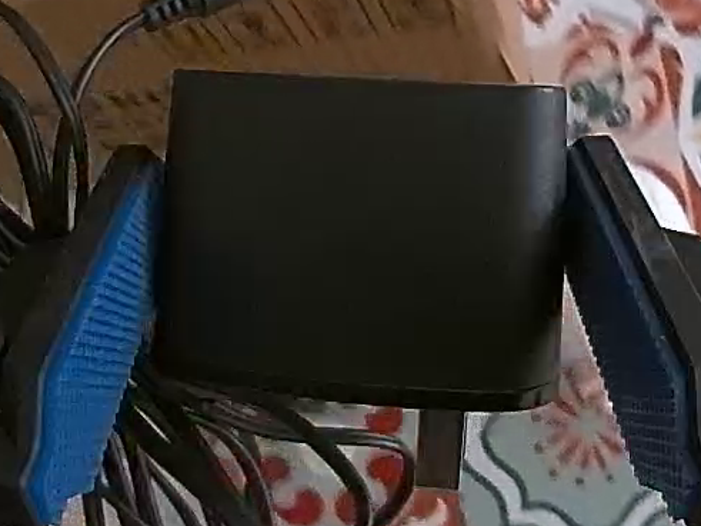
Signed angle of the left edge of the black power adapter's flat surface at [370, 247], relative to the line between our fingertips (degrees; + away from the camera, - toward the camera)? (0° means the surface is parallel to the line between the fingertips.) 7
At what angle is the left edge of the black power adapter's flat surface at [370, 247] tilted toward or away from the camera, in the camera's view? Away from the camera by 7°.
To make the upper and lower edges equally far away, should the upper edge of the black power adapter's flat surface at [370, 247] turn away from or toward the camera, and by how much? Turn it away from the camera by 4°.
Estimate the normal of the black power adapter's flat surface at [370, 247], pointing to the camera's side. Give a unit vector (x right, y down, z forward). [-0.14, 0.09, -0.99]
